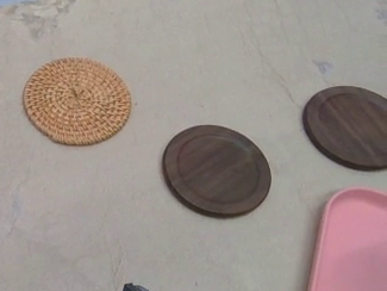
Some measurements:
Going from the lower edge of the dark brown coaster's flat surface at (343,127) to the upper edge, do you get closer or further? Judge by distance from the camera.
further
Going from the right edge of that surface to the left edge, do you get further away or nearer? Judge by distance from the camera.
nearer
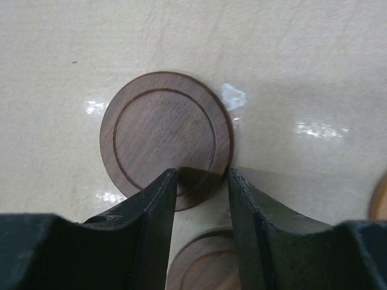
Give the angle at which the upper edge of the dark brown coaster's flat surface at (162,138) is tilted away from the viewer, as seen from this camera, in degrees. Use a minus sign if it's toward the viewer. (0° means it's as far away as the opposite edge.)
-5
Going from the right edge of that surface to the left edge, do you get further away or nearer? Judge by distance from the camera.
further away
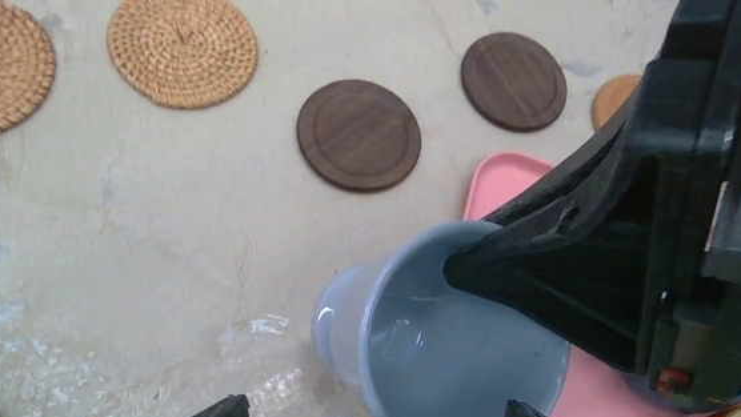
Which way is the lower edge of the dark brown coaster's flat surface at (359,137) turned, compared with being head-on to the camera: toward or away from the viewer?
toward the viewer
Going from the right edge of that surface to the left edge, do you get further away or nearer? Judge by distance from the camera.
nearer
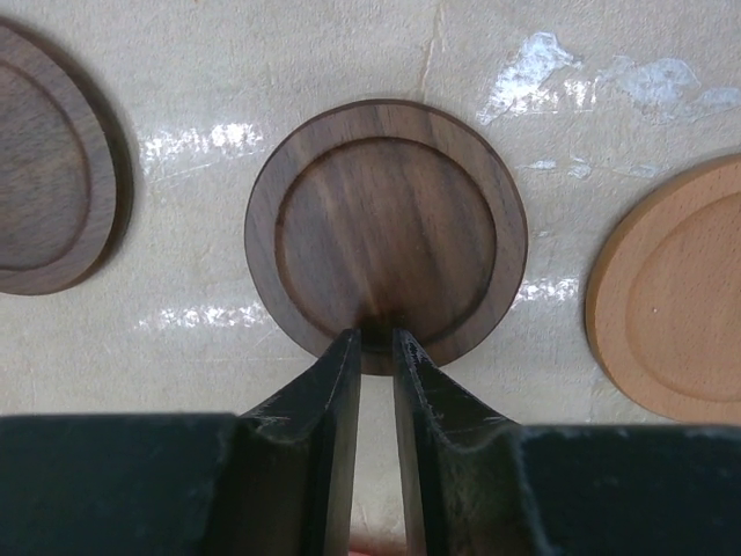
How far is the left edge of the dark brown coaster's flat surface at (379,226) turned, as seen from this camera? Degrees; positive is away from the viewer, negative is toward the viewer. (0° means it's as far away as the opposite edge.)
6
